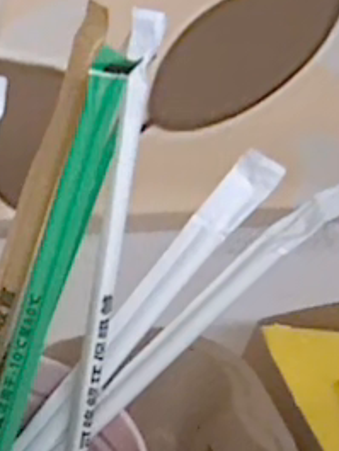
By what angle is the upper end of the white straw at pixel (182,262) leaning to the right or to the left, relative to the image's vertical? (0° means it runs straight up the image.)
39° right
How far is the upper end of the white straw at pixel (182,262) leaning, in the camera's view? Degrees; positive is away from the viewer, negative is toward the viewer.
-9
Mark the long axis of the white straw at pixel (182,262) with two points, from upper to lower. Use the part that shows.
(269,156) and (101,361)
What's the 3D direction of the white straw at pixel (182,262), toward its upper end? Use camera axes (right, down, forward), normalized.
x=0.63, y=-0.76, z=-0.15
